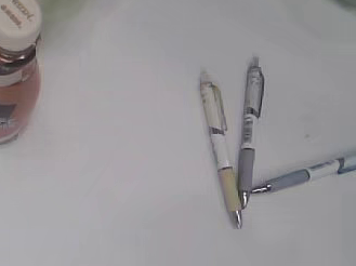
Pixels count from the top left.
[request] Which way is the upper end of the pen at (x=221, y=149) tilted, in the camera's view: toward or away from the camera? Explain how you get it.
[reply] Ends: upper (x=205, y=71); lower (x=237, y=228)
Axis, lower to upper (right, down, forward): [-0.18, -0.92, 0.34]
Result: away
